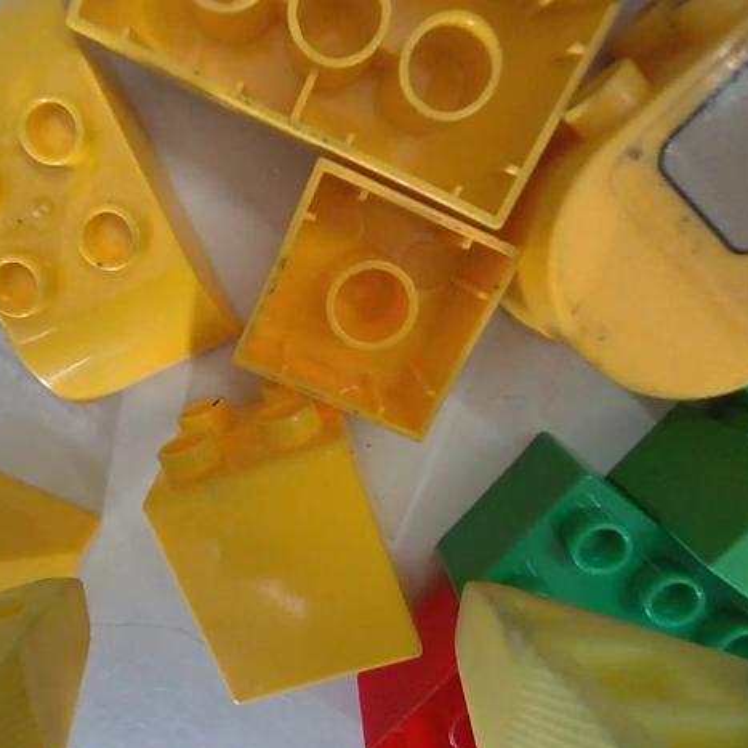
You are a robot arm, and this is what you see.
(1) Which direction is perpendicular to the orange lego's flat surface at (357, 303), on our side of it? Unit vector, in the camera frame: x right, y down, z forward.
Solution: (0.19, 0.24, -0.95)
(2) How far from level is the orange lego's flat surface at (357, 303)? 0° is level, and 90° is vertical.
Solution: 5°
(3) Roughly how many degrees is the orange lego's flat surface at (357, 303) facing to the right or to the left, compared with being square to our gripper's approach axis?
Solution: right by 2°
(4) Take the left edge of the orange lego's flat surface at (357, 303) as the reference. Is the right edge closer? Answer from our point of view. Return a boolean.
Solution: false
